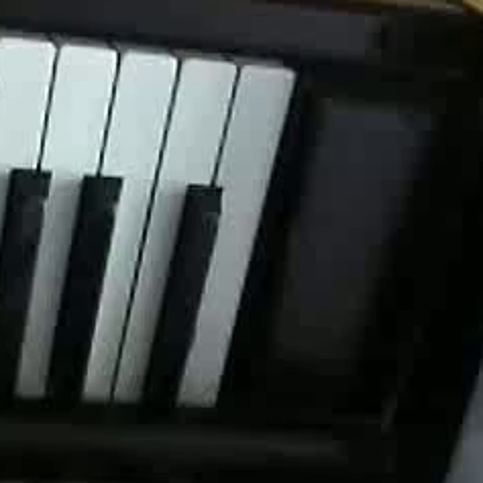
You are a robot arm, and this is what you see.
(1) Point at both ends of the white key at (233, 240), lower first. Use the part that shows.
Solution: (200, 408) and (267, 64)
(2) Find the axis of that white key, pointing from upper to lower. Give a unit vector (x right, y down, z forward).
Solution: [-0.18, 0.94, 0.29]
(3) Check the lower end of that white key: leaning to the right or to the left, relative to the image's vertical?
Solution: to the left
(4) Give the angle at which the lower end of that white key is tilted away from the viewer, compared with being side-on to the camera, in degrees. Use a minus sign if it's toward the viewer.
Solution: 17
